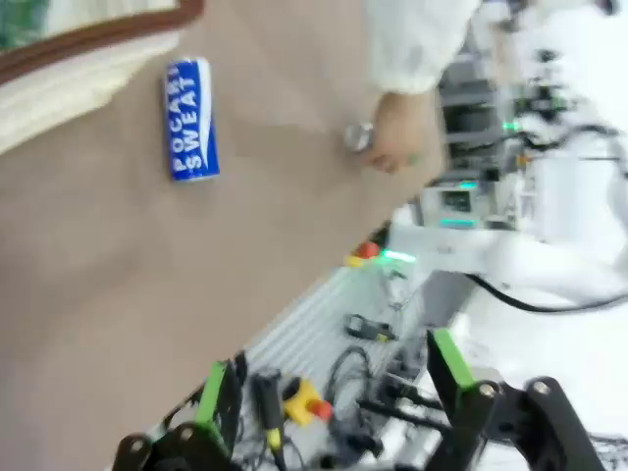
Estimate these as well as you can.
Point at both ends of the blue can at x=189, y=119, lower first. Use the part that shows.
x=193, y=180 and x=187, y=59
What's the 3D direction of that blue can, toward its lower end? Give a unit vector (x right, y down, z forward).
(0.05, 0.97, 0.22)
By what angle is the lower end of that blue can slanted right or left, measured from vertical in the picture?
Right by 3°
